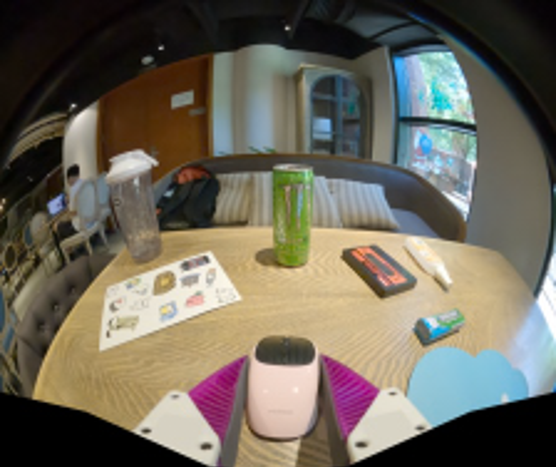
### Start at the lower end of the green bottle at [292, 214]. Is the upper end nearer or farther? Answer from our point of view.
Nearer

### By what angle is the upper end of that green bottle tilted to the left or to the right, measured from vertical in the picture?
2° to the right

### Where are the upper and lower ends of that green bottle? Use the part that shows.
[293, 165] and [290, 264]

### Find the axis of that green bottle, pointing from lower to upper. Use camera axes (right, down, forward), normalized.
[0.00, -0.92, -0.39]

